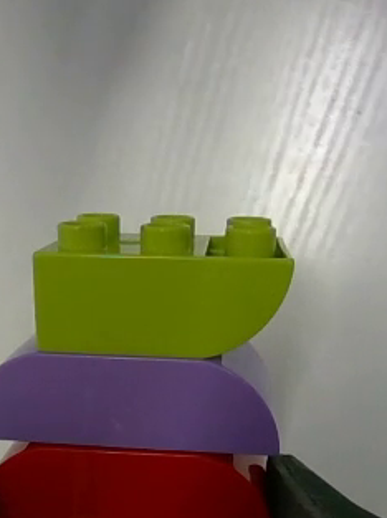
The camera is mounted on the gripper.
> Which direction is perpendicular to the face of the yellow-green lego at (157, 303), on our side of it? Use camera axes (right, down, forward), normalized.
[-0.07, 0.19, -0.98]
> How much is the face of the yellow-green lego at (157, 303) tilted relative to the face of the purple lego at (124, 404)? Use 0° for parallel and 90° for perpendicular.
3 degrees
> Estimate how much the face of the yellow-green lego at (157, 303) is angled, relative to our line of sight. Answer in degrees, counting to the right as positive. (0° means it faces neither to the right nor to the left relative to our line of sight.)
-7
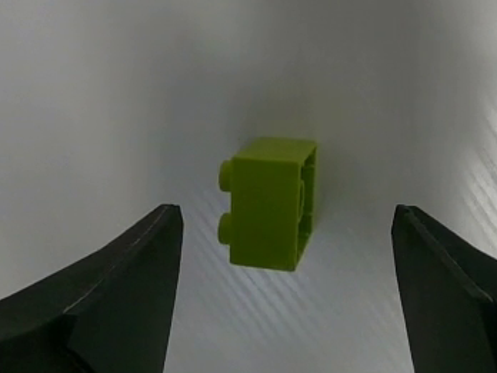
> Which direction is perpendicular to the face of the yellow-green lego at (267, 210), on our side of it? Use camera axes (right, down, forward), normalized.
[-0.20, 0.18, -0.96]
